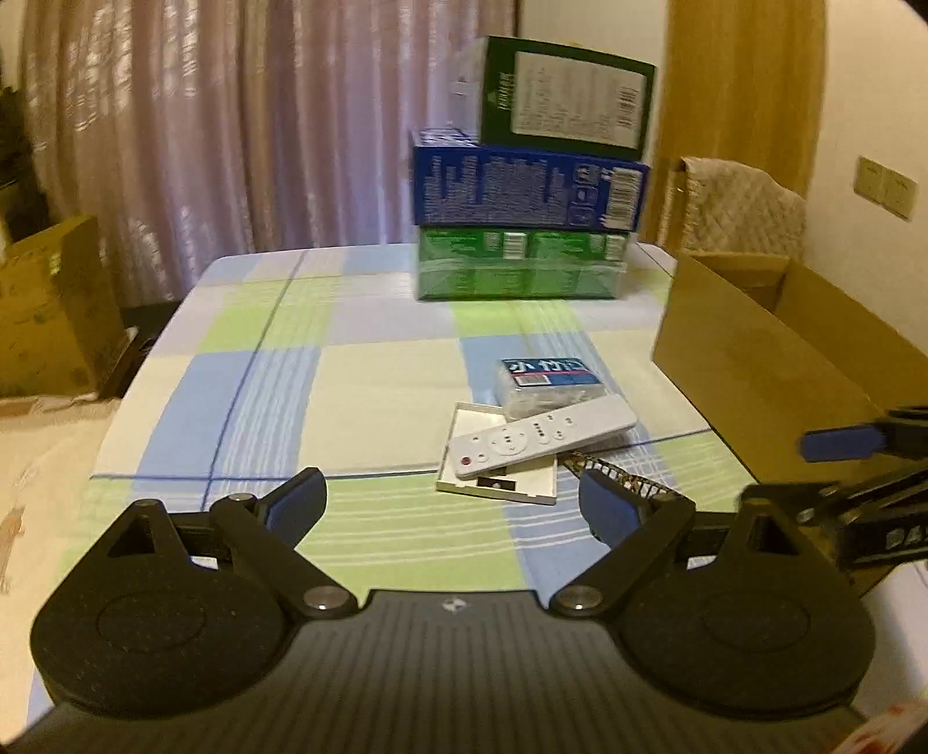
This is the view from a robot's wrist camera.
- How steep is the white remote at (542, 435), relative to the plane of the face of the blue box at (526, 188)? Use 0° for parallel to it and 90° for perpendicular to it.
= 5 deg
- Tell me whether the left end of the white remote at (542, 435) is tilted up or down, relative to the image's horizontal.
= Down
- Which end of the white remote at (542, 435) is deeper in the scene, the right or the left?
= Right
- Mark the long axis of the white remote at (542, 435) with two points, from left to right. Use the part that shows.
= (449, 459) and (633, 407)
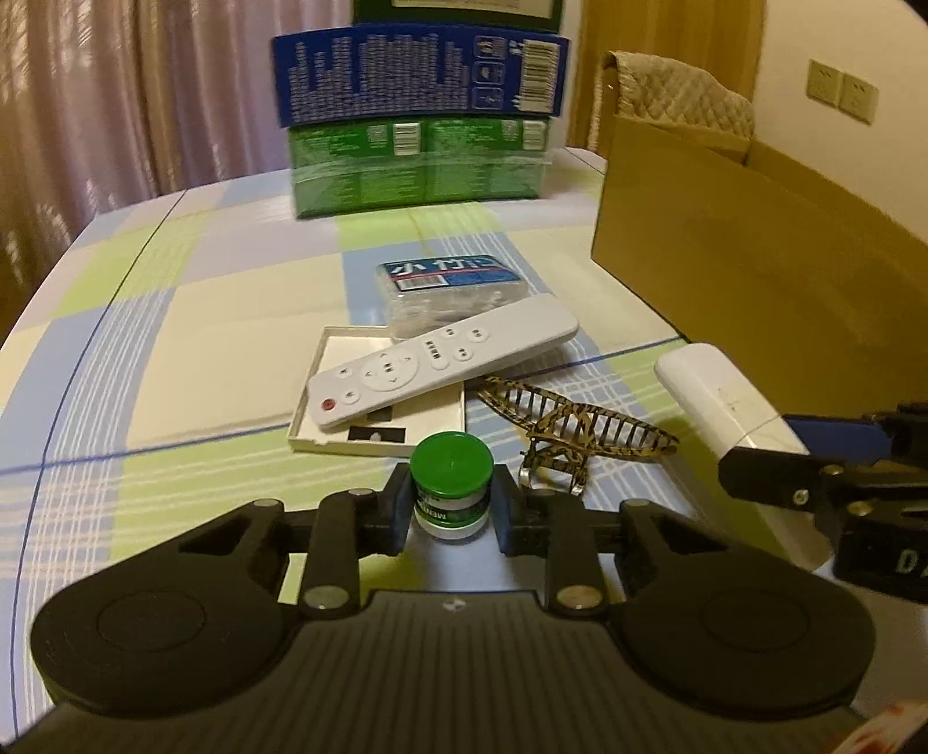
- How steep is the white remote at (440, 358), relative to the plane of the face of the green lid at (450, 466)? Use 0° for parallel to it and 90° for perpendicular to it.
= 11 deg
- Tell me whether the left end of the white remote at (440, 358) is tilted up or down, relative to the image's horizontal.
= Down
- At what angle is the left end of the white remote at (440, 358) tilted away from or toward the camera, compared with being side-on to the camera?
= 7 deg toward
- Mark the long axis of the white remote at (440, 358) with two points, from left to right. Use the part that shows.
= (307, 405) and (574, 312)
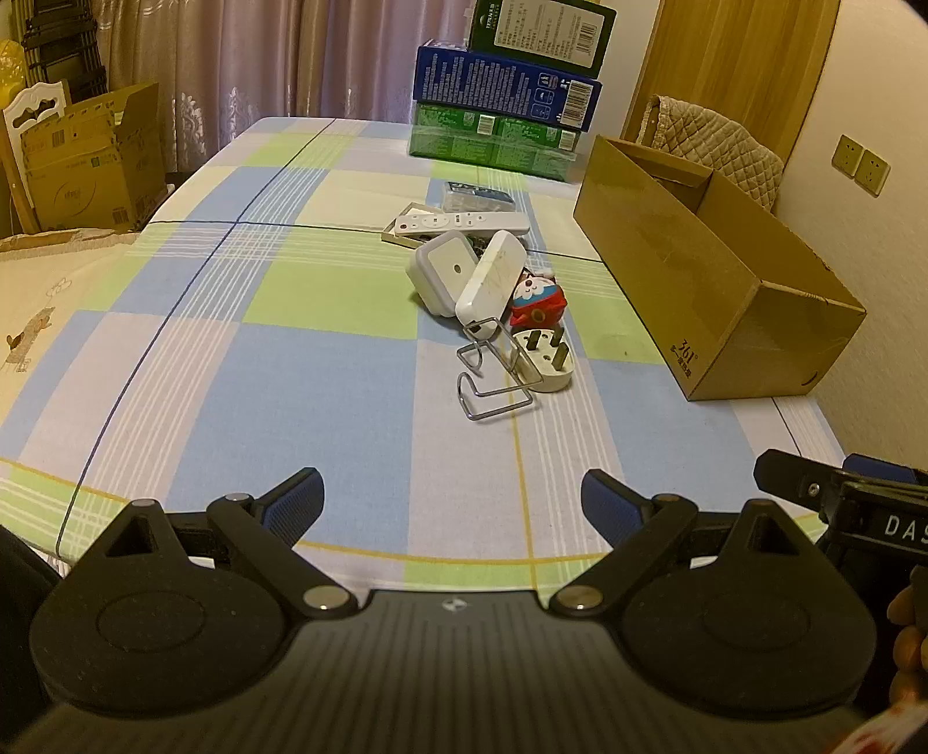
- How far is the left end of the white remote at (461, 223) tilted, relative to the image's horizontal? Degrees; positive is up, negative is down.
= -2
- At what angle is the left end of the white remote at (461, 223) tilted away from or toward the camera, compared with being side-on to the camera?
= 2 deg toward
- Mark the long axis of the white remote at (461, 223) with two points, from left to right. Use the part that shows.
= (393, 226) and (529, 222)
